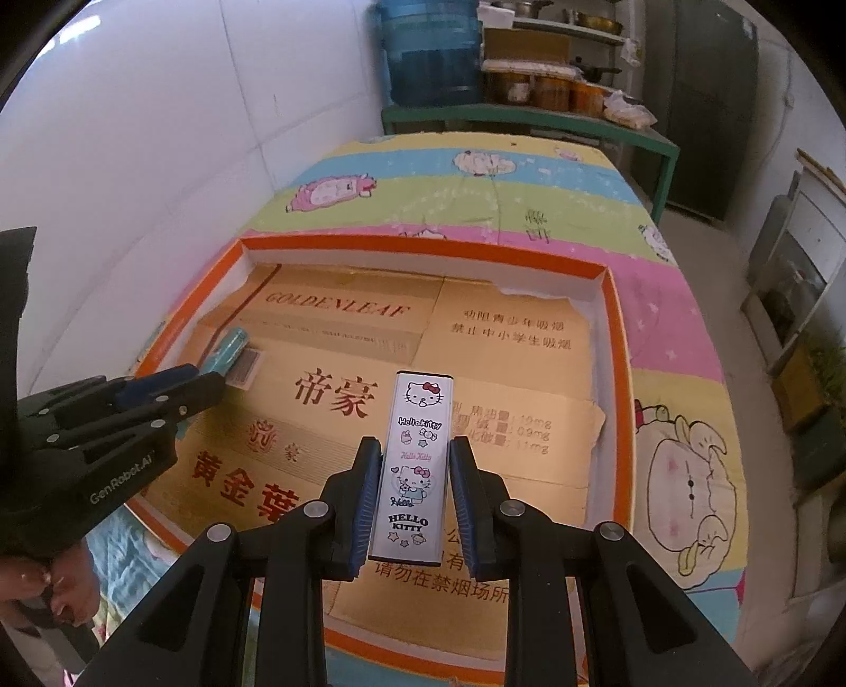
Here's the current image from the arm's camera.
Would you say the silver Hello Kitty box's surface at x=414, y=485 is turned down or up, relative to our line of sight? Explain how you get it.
Normal (right, down, forward): x=-0.01, y=-0.64, z=-0.77
Result: Up.
